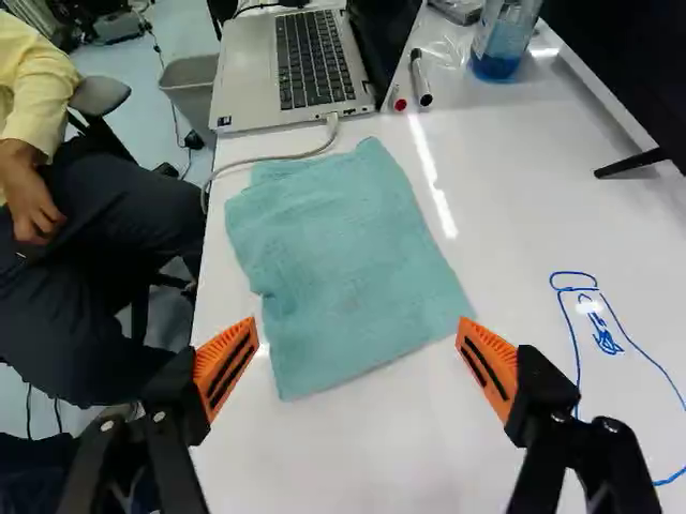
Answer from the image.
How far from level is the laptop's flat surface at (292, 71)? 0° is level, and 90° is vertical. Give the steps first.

Normal (right, down, forward): x=-0.08, y=-0.45, z=-0.89
Up: x=-0.07, y=-0.46, z=-0.88
Result: 1 deg

